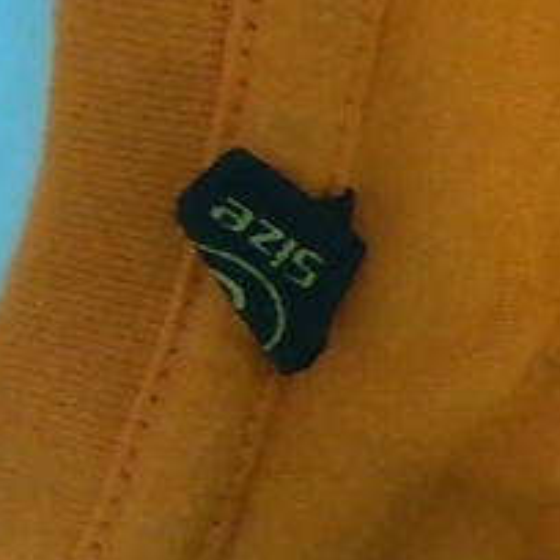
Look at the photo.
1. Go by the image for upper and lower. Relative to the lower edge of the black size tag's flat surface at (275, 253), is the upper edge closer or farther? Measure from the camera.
closer
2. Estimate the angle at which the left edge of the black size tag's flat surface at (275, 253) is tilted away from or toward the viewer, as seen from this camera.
6° toward the viewer
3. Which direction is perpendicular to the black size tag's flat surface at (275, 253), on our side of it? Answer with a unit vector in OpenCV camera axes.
[0.10, 0.33, -0.94]
